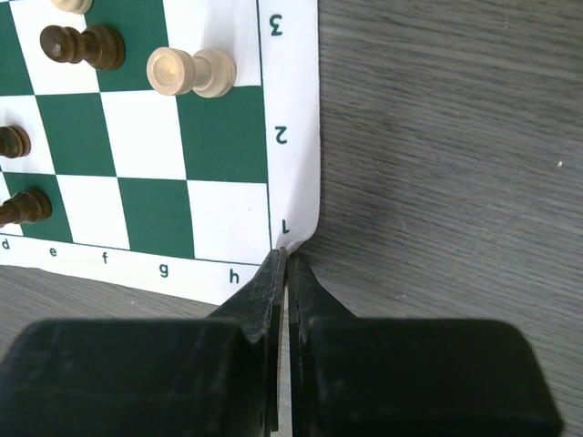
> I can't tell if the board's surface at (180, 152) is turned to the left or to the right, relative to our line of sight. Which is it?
left
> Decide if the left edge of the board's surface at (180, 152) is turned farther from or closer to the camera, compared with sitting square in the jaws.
farther
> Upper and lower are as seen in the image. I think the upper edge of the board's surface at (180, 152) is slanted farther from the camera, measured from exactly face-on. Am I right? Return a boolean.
false
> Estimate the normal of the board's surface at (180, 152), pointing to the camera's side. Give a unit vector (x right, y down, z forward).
x=-0.28, y=0.34, z=-0.90
